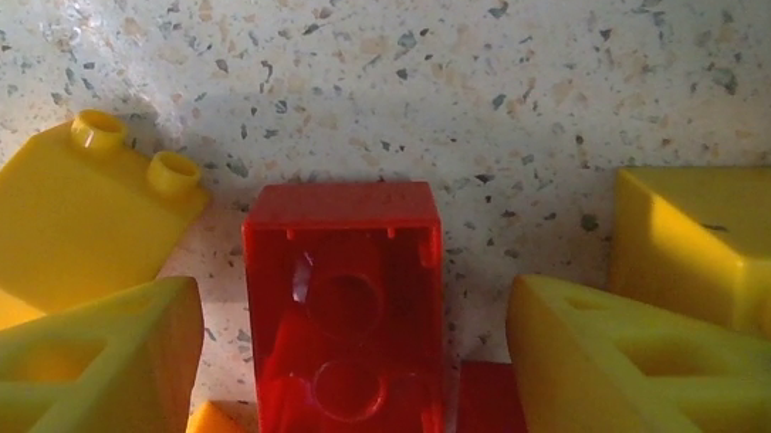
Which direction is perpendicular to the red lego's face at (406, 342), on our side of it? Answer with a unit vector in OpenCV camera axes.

[0.04, 0.36, -0.93]

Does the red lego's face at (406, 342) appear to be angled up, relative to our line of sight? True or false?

false

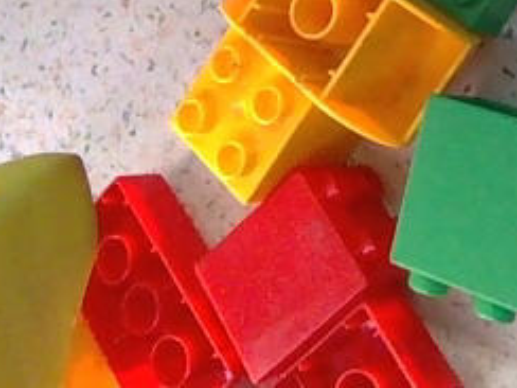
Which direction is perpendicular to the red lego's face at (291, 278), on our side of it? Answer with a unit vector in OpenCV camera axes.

[-0.56, 0.03, -0.83]

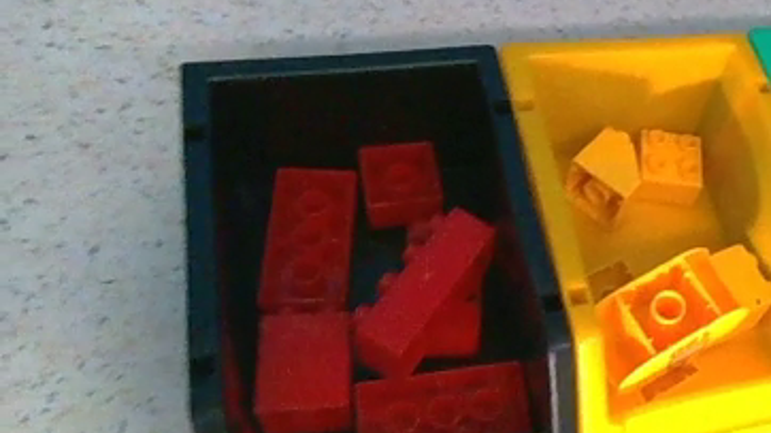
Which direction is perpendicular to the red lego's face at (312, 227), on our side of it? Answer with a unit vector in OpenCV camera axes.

[0.04, -0.47, -0.88]

